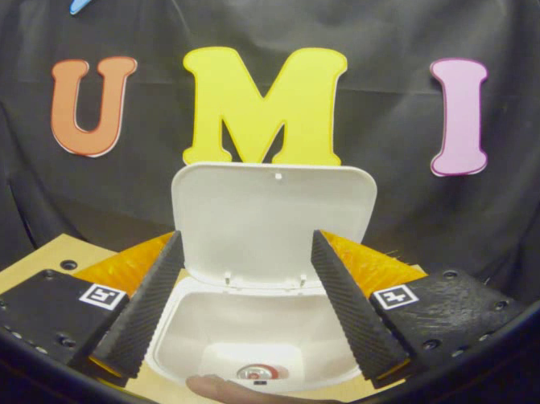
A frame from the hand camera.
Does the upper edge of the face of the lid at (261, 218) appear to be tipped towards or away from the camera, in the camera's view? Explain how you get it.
Normal (right, down, forward): (0.03, 0.54, -0.84)
Result: towards the camera
